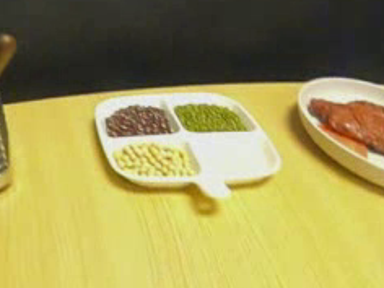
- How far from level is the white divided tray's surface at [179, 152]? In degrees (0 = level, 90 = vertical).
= 3 degrees.
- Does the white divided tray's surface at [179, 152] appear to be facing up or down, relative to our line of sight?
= Up.
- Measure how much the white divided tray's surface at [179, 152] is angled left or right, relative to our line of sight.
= 0 degrees.
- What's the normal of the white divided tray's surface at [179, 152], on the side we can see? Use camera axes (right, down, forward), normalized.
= (0.02, -0.84, -0.54)
